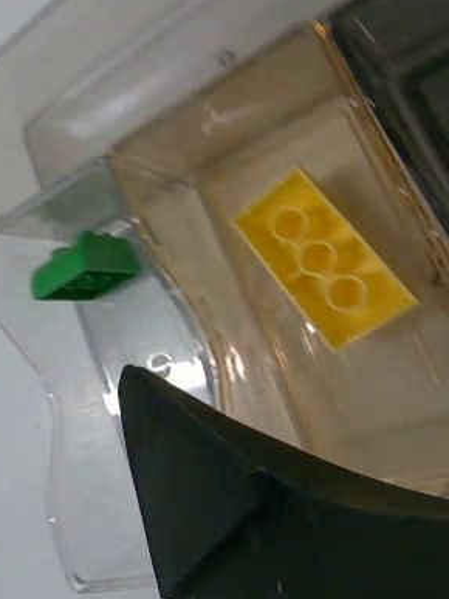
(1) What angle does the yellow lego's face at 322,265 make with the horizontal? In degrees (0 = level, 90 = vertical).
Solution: 3°
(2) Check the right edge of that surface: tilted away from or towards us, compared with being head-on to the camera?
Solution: towards us
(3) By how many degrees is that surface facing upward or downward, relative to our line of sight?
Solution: upward by 5°
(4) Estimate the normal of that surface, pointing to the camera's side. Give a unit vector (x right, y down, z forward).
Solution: x=-0.41, y=-0.03, z=-0.91
